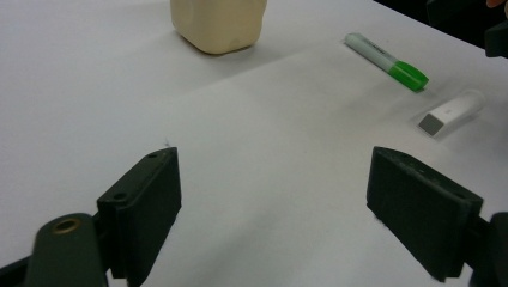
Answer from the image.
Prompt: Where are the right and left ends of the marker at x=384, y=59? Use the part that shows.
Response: x=423, y=85 and x=346, y=35

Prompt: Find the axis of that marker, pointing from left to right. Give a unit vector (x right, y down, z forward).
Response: x=0.54, y=0.67, z=-0.50

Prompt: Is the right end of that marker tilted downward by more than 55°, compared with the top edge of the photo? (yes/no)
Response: No.

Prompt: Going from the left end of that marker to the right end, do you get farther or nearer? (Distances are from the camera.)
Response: Nearer.

